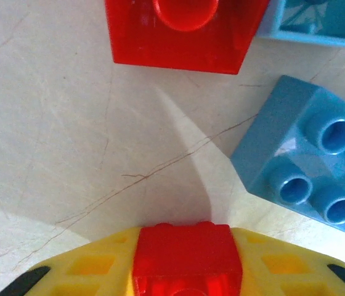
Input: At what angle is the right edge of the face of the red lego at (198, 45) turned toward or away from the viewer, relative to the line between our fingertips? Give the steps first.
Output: Normal (right, down, forward): [-0.03, 0.68, -0.73]
Line between the fingertips: [1.00, -0.01, -0.06]
Result: 0°
